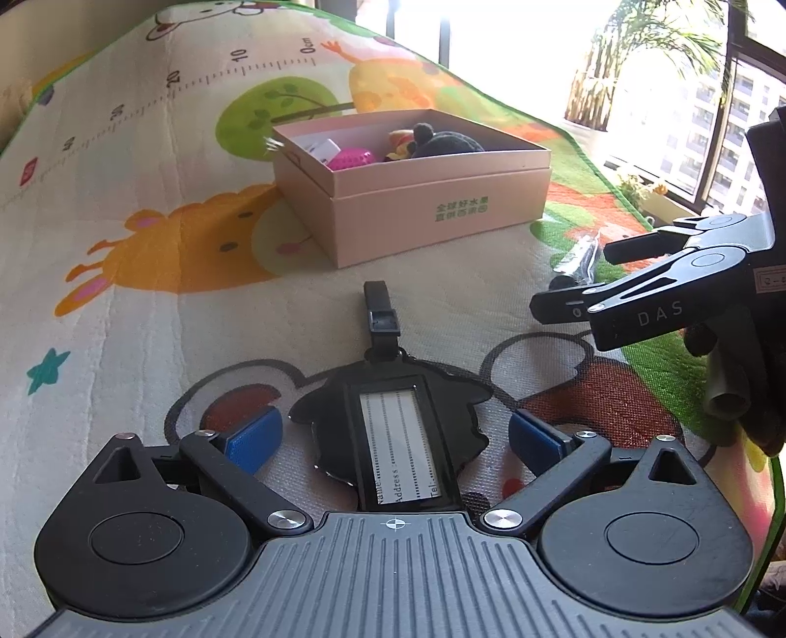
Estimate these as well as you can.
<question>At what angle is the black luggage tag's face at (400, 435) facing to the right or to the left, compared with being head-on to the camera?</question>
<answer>right by 1 degree</answer>
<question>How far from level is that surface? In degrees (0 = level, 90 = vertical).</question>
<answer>1 degree</answer>
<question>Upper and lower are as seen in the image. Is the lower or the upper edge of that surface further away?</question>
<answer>upper</answer>
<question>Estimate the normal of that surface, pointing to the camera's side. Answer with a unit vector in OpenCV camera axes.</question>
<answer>[-0.01, -0.74, -0.67]</answer>
